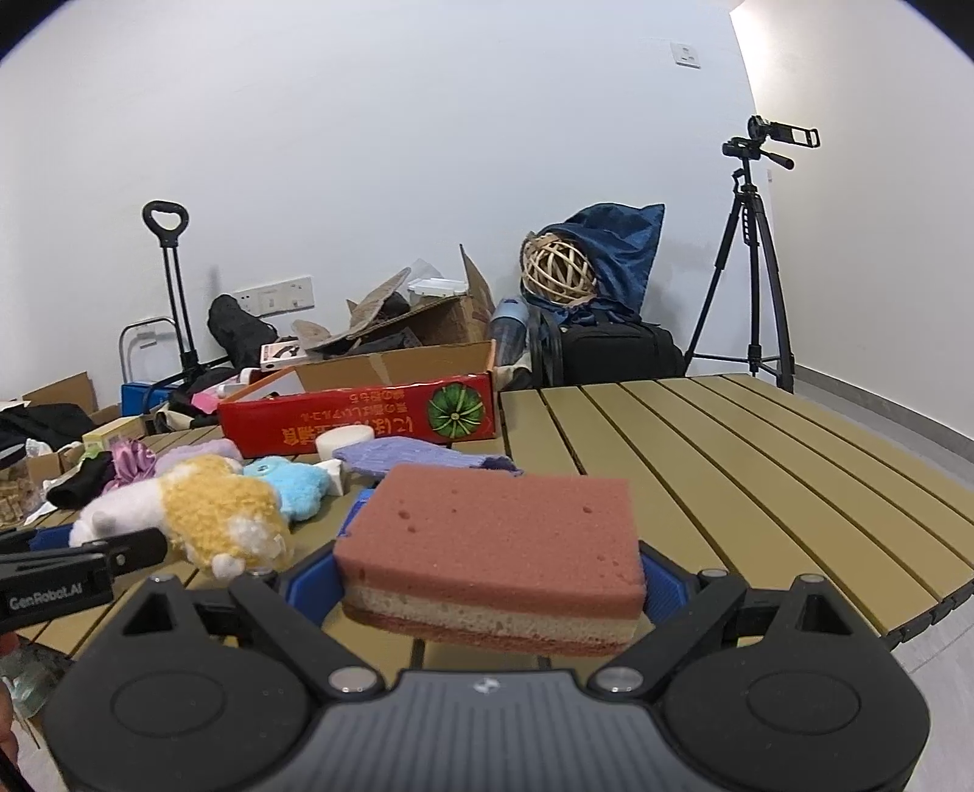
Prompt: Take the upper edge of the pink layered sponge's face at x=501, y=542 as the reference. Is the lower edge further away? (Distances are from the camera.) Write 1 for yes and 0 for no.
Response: 0

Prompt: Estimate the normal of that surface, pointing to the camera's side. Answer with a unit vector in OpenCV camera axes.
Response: (0.00, -0.93, -0.37)

